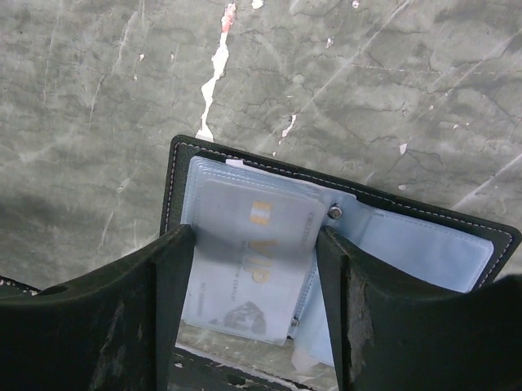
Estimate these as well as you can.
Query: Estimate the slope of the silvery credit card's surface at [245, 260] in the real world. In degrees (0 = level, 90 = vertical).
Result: 2°
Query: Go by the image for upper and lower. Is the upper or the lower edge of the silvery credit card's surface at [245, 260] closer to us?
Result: The upper edge
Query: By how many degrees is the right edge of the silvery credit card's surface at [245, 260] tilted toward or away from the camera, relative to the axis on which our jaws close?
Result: 6° toward the camera
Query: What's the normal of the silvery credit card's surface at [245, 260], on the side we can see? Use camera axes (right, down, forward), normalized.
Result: [-0.13, 0.42, -0.90]
